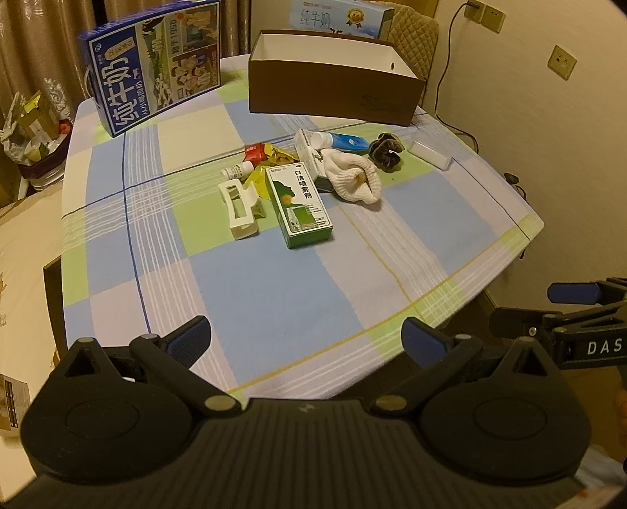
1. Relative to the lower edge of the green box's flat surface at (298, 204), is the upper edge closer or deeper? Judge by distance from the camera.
Deeper.
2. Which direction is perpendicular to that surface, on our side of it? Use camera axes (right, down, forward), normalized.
[0.13, -0.46, -0.88]
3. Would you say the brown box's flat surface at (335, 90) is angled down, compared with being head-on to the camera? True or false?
True.
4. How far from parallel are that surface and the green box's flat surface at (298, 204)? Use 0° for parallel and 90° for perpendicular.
88°.
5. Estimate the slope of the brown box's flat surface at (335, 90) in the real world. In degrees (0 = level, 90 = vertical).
87°.
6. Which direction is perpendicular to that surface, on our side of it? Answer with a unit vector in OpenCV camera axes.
[0.04, 0.87, -0.49]
